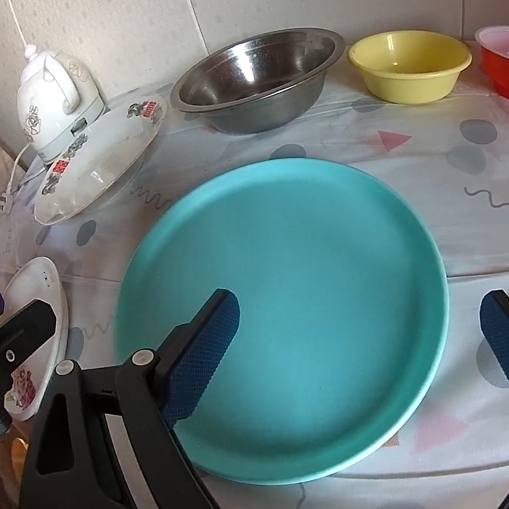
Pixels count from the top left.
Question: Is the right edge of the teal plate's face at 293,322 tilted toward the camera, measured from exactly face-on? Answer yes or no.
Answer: Yes.

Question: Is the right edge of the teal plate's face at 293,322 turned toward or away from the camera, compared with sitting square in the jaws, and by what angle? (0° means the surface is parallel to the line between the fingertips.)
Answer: Toward by 7°.

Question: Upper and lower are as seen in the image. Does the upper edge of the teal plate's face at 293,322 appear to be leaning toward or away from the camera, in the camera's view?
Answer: Away.

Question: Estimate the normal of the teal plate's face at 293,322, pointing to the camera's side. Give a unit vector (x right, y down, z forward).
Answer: x=-0.37, y=-0.51, z=-0.78

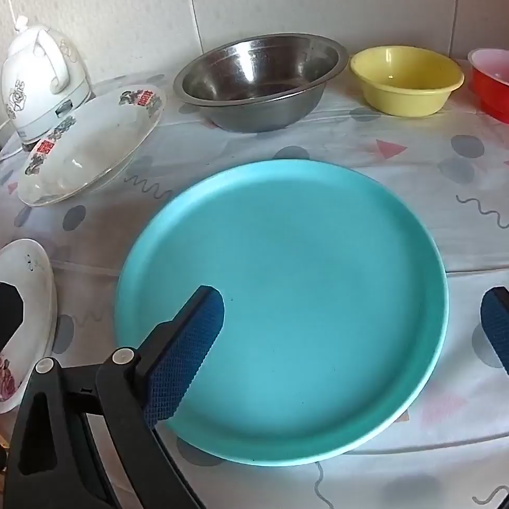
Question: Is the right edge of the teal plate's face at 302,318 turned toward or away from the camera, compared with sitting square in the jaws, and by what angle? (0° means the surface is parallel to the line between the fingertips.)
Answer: Toward by 1°.

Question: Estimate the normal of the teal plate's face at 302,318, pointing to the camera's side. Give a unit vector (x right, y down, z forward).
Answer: x=-0.24, y=-0.54, z=-0.81

